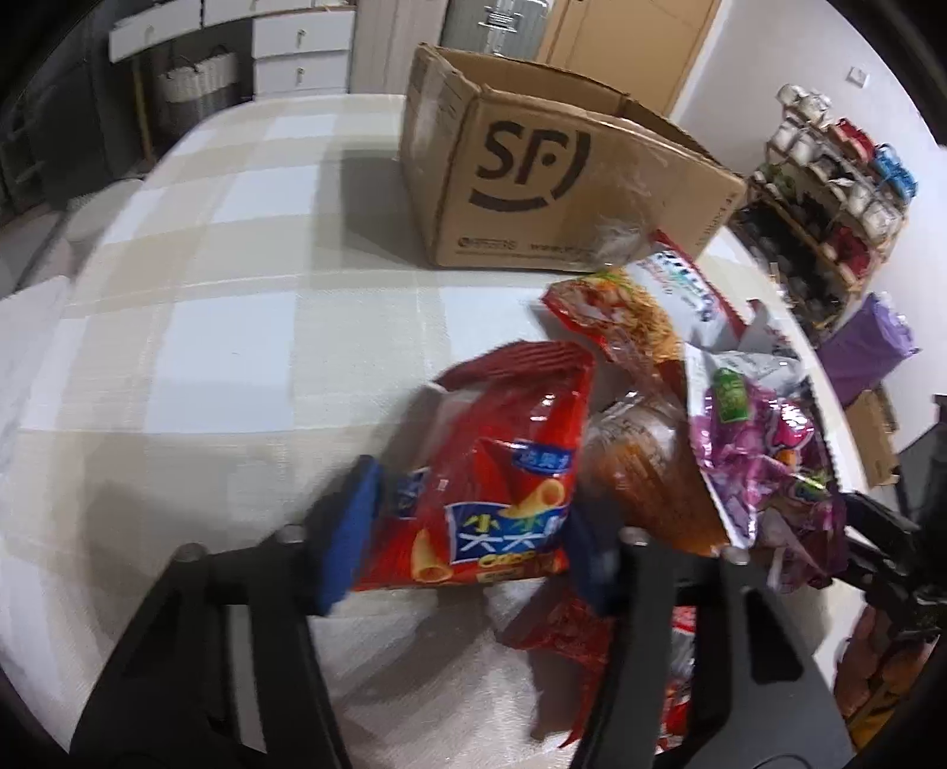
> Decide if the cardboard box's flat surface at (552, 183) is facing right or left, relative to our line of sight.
right
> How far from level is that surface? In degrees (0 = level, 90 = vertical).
89°
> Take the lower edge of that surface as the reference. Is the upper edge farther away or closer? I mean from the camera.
closer
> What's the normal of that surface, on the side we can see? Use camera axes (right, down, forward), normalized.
x=0.20, y=0.87, z=-0.45
